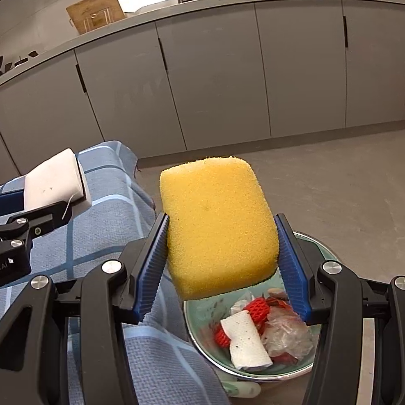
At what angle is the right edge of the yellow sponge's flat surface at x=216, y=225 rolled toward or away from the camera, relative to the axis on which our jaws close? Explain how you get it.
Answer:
Normal (right, down, forward): x=-0.17, y=-0.50, z=-0.85
Line between the fingertips: x=1.00, y=0.01, z=-0.06
Result: Toward by 7 degrees.
